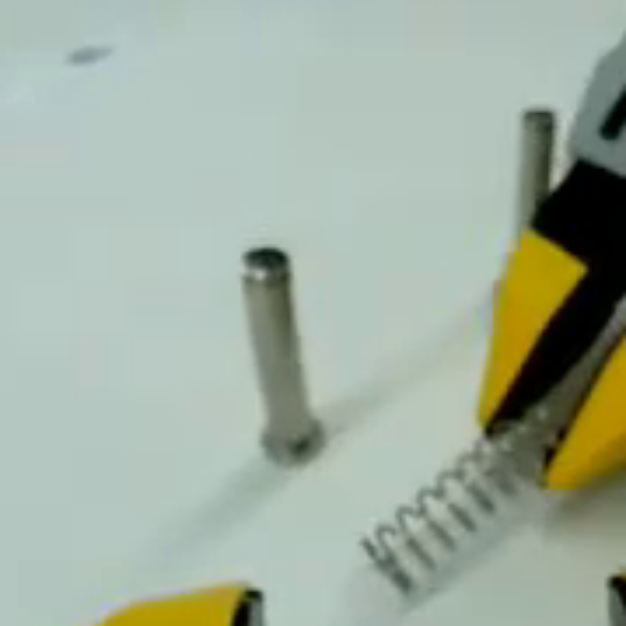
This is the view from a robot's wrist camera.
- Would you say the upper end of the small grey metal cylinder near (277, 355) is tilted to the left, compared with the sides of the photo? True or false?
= True.
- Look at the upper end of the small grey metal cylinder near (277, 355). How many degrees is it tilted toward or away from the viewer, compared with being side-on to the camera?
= Toward by 42°.
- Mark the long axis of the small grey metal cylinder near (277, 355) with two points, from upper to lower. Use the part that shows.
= (262, 248) and (295, 461)
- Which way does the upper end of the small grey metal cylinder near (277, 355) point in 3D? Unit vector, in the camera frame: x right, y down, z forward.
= x=-0.08, y=-0.79, z=-0.61
